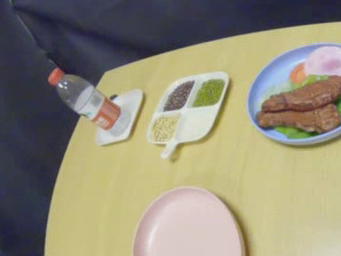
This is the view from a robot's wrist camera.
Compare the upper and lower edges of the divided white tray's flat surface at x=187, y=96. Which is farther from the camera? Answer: the upper edge
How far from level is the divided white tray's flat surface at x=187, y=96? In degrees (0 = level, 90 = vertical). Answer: 2°
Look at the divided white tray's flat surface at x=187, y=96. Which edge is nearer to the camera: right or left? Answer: the right edge
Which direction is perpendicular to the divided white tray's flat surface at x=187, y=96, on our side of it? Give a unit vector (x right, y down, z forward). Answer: (-0.58, -0.50, -0.65)
